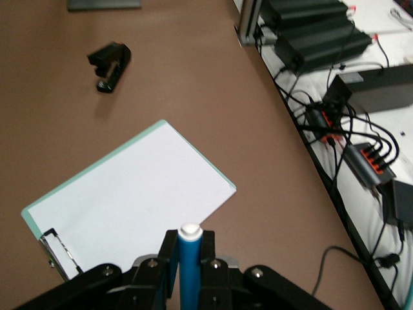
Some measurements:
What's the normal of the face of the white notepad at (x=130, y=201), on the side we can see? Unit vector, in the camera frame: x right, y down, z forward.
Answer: (0.08, -0.53, -0.85)
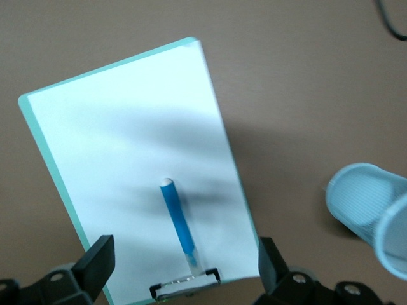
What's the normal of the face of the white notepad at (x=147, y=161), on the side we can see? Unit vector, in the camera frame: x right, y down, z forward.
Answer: (-0.01, 0.18, -0.98)
